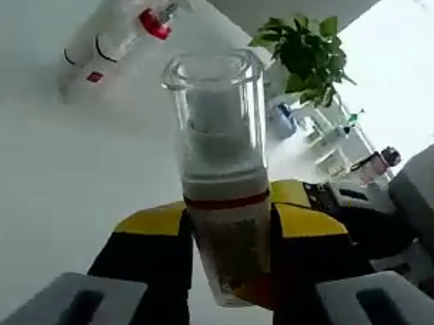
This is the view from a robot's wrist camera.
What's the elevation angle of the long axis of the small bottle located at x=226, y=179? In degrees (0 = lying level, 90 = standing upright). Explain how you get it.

Ends: lower x=236, y=305; upper x=217, y=52
Axis, upper to lower (right, down, forward): [0.07, 0.87, 0.48]
Up: [0.74, -0.50, -0.46]
Result: 37°

